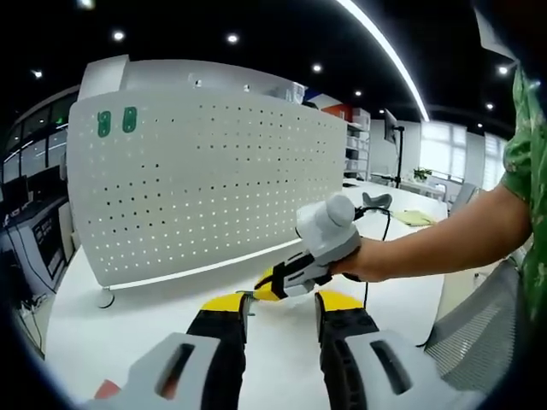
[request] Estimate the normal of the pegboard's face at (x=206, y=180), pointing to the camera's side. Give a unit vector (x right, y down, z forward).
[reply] [0.57, 0.26, -0.78]
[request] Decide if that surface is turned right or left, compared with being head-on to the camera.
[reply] right
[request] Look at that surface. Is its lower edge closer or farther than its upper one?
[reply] farther
